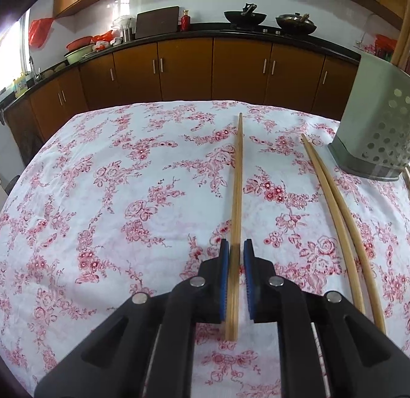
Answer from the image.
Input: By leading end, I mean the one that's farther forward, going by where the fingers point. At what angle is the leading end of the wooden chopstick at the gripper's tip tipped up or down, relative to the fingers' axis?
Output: 36 degrees up
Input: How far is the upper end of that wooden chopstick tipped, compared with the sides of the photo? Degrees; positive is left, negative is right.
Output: -3
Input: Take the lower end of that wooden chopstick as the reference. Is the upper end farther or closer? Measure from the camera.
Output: farther
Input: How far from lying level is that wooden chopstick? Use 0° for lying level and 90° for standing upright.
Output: 0 degrees
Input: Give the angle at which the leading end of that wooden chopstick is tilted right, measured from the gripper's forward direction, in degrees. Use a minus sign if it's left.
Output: 3
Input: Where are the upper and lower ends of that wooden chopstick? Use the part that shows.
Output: (240,113) and (230,340)
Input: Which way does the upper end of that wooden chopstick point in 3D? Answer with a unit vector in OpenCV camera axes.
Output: [0.14, -0.77, 0.62]
